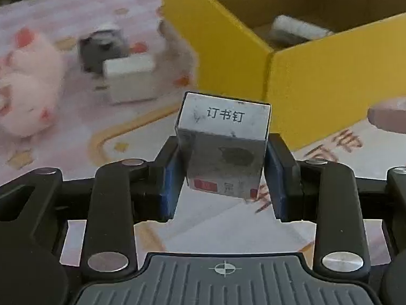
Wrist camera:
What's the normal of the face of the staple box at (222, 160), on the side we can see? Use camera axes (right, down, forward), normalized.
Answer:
(-0.21, 0.76, -0.61)
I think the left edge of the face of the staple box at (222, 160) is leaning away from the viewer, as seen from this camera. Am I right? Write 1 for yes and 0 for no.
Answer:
1
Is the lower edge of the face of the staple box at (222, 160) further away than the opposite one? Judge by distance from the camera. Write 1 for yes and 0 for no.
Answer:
1
